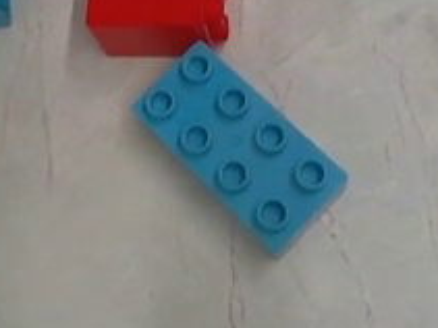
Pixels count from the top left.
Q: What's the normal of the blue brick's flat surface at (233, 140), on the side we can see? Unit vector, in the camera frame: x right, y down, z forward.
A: [-0.13, -0.18, -0.97]
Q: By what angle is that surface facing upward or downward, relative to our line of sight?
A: 12 degrees up
